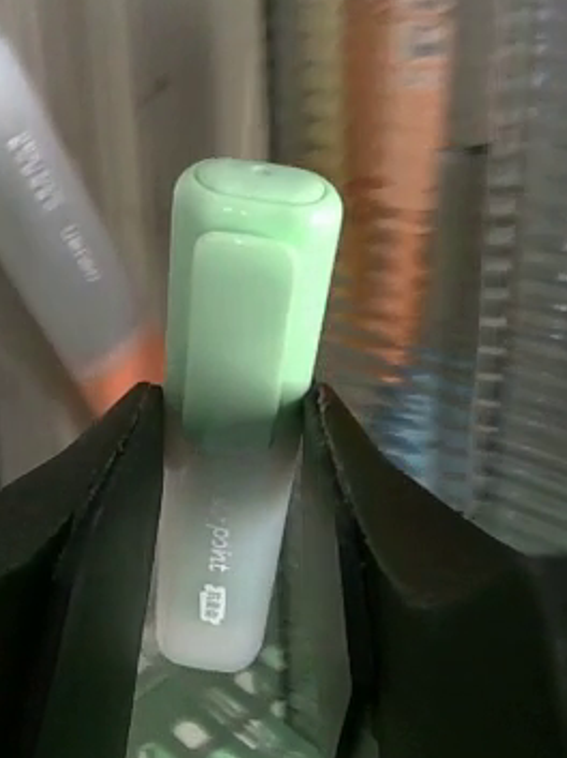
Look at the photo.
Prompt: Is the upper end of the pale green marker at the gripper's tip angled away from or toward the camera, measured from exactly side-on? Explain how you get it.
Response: Ends: upper x=262, y=163; lower x=201, y=668
Axis, lower to upper (right, down, forward): (0.13, -0.81, -0.58)
Result: toward the camera

